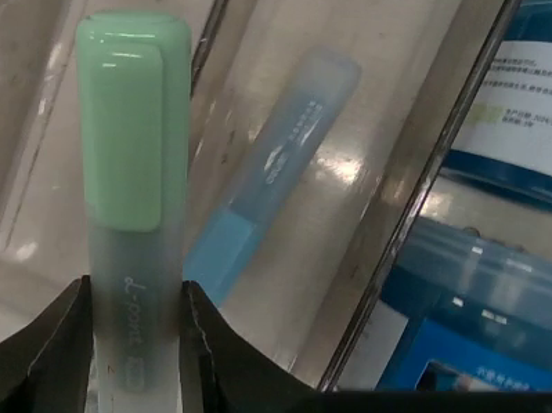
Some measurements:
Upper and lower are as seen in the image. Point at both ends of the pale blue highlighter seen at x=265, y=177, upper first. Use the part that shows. x=337, y=52 and x=198, y=293
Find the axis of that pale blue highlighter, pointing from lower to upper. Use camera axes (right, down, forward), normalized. [0.48, -0.86, 0.18]
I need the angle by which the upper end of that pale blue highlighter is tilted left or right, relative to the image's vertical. 30° right
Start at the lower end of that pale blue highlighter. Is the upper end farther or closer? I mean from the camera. farther
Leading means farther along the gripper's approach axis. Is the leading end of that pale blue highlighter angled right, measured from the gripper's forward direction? yes
